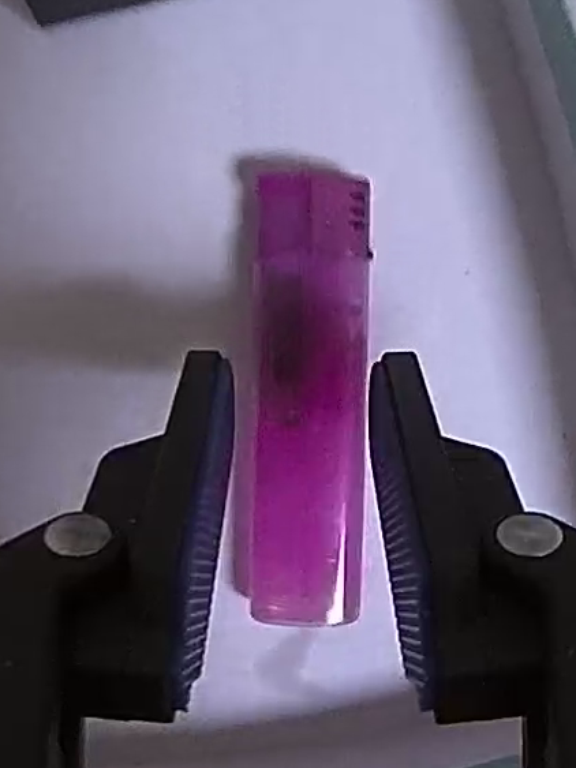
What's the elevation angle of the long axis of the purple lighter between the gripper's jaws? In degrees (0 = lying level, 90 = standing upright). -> 0°
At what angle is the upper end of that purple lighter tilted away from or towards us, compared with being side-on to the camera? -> towards us by 4°
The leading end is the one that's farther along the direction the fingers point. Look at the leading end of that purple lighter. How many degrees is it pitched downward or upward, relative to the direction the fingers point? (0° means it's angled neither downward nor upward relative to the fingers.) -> upward by 62°
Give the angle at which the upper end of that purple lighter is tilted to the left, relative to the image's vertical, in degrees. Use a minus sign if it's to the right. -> -2
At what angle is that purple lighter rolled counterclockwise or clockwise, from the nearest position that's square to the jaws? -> clockwise by 3°
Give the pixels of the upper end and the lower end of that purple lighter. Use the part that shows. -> (x=317, y=168) and (x=297, y=625)
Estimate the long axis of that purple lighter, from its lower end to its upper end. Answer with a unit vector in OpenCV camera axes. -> (0.04, -1.00, -0.05)
